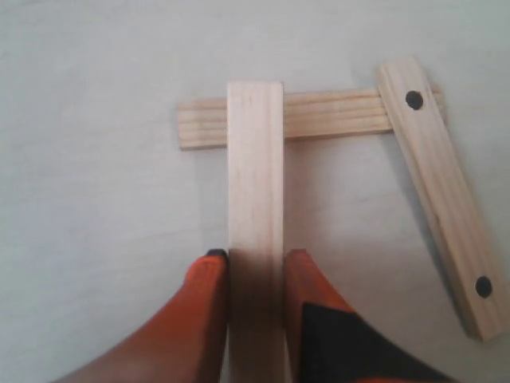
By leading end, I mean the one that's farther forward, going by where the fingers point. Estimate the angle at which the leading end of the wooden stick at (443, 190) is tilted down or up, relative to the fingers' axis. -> 57° up.
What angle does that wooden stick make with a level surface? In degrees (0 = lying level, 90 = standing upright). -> 0°.
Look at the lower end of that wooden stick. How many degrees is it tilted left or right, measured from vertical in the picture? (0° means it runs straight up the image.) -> 20° right.
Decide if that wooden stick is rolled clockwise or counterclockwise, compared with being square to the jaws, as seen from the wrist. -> Counterclockwise.
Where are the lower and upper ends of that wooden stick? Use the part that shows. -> (497, 337) and (395, 59)
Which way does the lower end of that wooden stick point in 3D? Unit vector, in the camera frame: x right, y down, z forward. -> x=0.25, y=0.95, z=-0.16
